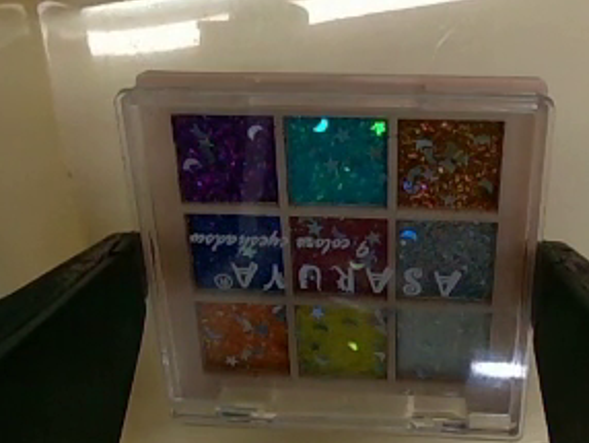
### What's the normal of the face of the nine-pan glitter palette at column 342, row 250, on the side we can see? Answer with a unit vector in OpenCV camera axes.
x=-0.12, y=0.44, z=-0.89

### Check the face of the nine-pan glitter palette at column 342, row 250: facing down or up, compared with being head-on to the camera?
Down

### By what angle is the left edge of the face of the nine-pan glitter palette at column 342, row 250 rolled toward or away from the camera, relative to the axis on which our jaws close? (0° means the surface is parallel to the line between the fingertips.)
2° away

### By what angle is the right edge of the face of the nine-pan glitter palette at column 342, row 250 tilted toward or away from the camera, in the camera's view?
5° toward

